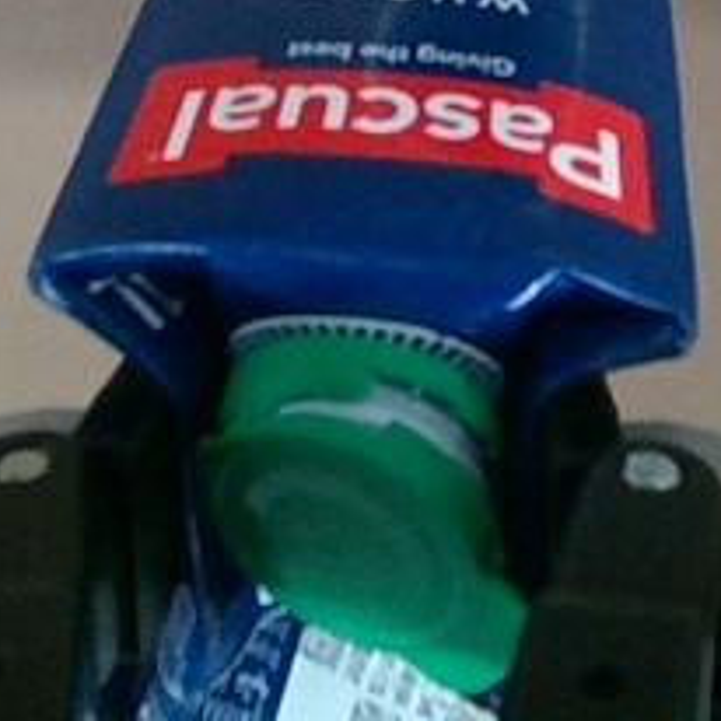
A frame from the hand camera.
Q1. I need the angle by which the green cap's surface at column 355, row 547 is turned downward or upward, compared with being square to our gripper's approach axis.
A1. down by 17°

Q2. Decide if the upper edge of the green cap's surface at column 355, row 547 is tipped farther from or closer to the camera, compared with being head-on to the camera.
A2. closer

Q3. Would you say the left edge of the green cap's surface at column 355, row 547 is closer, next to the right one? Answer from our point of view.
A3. no

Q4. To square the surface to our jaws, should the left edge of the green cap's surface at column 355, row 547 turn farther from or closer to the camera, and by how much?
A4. turn it closer to the camera by 18°

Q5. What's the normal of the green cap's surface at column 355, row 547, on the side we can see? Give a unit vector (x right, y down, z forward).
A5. x=-0.36, y=0.63, z=-0.69

